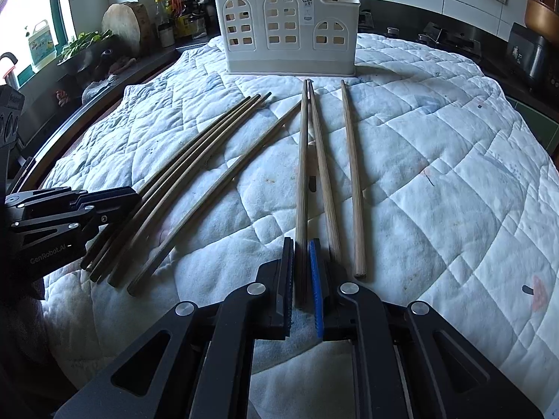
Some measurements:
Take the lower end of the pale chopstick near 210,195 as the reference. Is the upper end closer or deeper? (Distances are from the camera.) Deeper
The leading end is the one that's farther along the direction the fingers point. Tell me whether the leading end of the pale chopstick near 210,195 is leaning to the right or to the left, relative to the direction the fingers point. Right
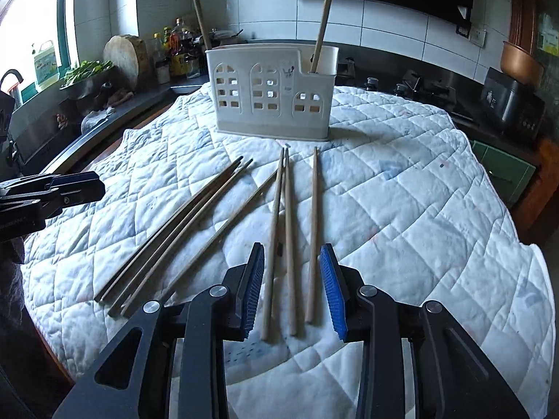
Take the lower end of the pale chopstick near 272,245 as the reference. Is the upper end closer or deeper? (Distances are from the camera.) Deeper
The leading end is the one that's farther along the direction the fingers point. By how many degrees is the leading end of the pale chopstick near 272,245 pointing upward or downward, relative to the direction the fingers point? 29° up
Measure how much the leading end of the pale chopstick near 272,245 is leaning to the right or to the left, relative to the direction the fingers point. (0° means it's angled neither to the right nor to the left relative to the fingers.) 2° right
